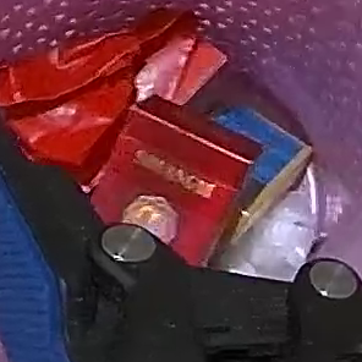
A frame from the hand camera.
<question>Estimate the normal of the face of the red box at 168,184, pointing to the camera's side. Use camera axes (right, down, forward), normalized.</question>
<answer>x=-0.21, y=0.09, z=-0.97</answer>
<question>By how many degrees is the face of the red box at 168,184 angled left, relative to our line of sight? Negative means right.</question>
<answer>13</answer>
